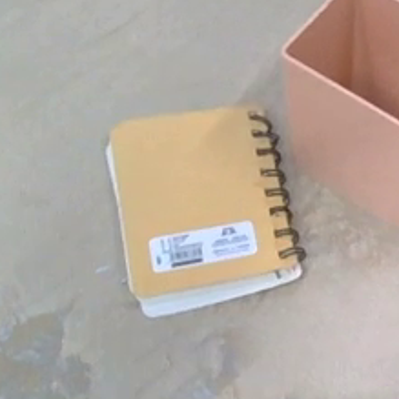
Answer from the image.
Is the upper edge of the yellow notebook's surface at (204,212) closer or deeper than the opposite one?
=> Deeper
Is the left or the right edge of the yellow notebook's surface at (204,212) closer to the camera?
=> Right
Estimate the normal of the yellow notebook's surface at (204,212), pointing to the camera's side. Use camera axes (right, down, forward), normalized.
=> x=-0.20, y=-0.52, z=-0.83
